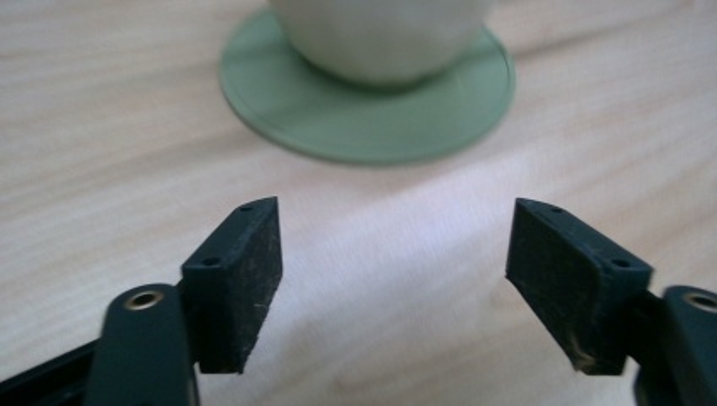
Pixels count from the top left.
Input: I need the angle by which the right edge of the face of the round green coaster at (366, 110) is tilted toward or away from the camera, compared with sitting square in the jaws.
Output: 2 degrees away from the camera
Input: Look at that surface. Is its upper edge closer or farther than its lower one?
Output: farther
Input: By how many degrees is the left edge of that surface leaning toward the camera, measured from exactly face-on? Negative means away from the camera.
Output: 4
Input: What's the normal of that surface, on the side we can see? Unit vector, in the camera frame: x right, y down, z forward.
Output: x=0.04, y=-0.58, z=-0.82
